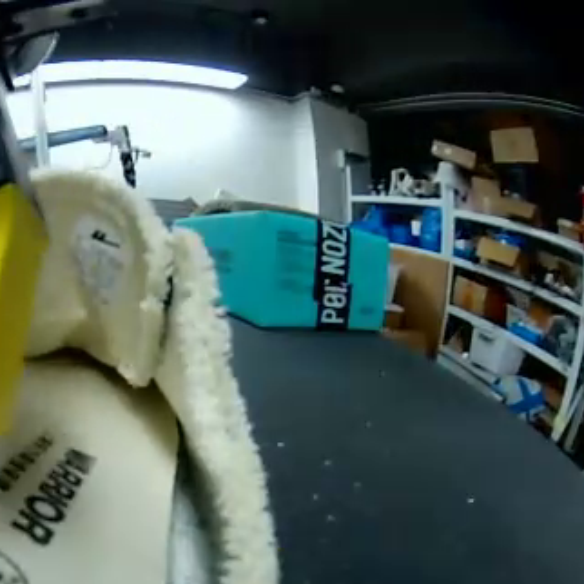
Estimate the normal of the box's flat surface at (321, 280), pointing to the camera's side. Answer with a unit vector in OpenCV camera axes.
x=0.56, y=0.16, z=-0.81
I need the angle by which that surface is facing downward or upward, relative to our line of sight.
10 deg down
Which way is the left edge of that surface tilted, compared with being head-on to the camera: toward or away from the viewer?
toward
